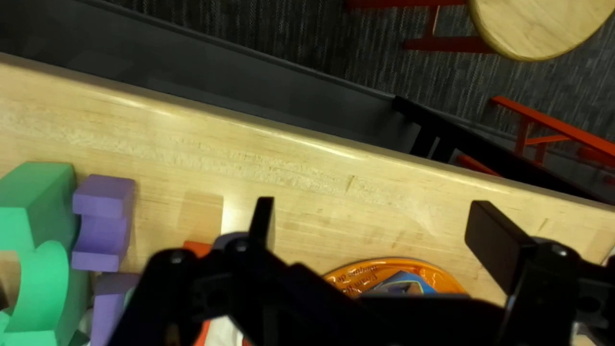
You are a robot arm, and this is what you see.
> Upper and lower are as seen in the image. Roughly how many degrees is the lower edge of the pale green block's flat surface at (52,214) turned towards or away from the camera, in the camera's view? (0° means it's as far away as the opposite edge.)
Away from the camera by 1°
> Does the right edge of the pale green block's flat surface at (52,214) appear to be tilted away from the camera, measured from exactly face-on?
Yes
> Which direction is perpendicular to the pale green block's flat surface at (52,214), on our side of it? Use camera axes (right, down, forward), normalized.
x=0.98, y=-0.01, z=0.18
